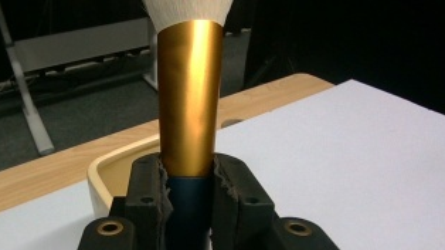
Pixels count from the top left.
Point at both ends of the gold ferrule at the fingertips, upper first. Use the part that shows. (191, 20) and (186, 176)
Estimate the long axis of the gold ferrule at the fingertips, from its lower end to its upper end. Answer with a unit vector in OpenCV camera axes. [0.05, -0.99, -0.12]
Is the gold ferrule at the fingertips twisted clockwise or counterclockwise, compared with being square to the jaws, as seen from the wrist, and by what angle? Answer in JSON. {"direction": "none", "degrees": 0}
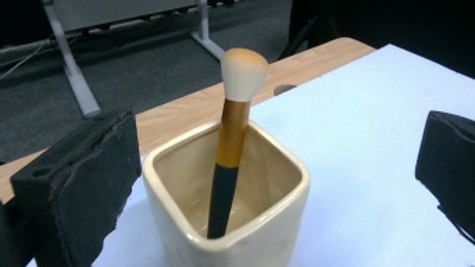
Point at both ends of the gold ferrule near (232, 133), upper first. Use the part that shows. (237, 100) and (227, 167)
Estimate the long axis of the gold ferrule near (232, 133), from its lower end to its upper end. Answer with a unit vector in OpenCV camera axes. [0.15, -0.92, -0.35]
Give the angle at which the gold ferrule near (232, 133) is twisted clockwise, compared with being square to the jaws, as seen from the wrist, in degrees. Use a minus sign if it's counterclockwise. 9
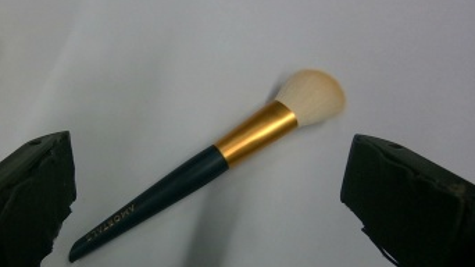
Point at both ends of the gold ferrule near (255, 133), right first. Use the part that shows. (289, 108) and (222, 156)
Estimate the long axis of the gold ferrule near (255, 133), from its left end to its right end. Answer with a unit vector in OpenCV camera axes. [0.79, -0.57, 0.22]
